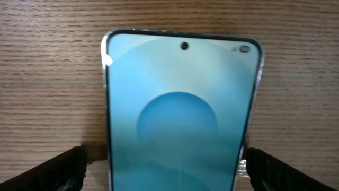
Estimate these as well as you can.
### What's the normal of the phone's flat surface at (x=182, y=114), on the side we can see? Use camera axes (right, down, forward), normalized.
x=0.03, y=0.29, z=-0.96

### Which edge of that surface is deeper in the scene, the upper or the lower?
Lower

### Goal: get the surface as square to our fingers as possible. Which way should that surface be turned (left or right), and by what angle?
Turn it 2 deg left

